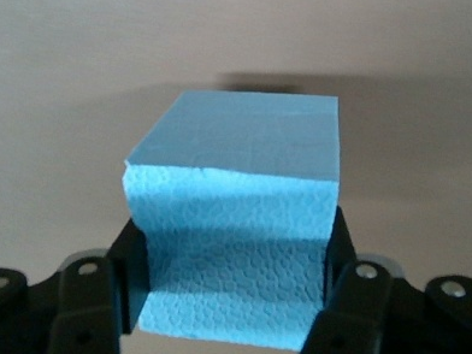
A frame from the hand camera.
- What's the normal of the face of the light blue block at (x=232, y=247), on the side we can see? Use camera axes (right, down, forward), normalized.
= x=-0.15, y=0.48, z=-0.87
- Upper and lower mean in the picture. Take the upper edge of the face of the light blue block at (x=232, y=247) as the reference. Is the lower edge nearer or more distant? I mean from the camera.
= more distant
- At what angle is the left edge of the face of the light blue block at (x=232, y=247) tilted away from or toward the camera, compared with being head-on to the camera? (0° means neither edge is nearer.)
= away by 11°
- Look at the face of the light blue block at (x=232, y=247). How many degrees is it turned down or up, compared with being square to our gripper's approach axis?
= down by 11°
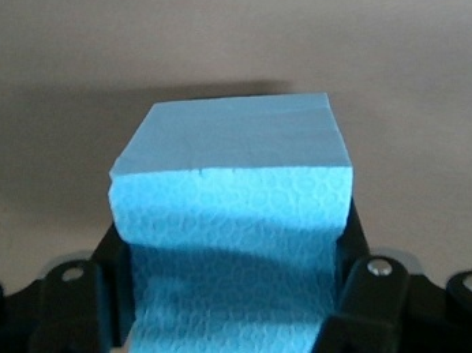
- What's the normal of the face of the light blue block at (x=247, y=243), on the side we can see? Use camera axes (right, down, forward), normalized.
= x=-0.01, y=0.49, z=-0.87
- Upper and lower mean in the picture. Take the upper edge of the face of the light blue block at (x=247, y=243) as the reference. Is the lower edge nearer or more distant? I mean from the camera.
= more distant
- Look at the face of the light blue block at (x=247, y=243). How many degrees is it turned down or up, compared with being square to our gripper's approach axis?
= down by 7°
